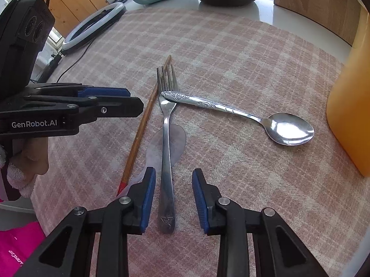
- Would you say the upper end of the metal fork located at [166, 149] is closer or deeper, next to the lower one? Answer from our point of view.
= deeper
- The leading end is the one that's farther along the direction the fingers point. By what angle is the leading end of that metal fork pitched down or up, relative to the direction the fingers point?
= 52° up
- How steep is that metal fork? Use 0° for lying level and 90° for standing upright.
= 1°
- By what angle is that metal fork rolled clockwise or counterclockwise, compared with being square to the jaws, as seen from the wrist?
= 1° counterclockwise
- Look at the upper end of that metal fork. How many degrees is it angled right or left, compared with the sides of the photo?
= 0°
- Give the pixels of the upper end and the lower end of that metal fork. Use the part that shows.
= [166, 64] and [167, 233]
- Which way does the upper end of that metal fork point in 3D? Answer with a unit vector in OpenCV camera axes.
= x=-0.04, y=-0.93, z=0.35
